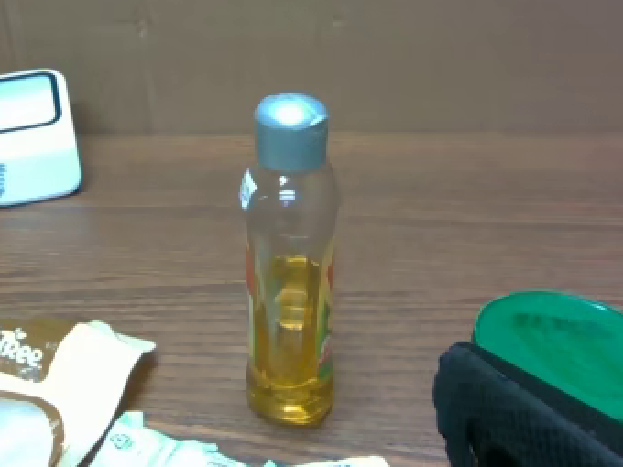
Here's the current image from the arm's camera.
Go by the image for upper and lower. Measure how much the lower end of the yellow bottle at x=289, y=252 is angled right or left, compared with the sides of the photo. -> 0°.
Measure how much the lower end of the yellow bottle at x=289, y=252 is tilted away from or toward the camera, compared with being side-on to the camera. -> 31° away from the camera.
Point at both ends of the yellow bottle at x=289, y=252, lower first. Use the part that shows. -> x=288, y=423 and x=290, y=94
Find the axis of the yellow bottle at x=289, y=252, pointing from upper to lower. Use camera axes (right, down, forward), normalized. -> x=-0.03, y=0.89, z=0.45
